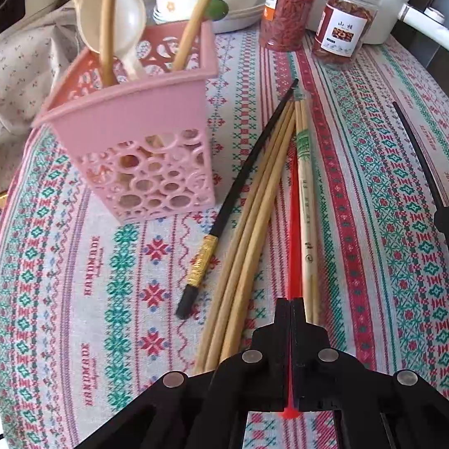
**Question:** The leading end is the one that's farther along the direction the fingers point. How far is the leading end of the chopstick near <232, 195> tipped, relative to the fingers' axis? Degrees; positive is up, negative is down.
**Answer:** 48

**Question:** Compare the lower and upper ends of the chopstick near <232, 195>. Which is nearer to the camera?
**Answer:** the lower end

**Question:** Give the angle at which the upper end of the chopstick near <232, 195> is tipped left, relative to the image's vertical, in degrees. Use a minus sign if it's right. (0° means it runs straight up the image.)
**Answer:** -26

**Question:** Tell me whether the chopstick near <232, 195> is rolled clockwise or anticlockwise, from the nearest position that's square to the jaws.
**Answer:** clockwise

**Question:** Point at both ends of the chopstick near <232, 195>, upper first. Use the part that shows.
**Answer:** <298, 79> and <179, 318>

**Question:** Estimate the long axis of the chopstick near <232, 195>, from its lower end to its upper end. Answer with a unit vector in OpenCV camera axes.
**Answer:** (0.38, -0.83, 0.40)

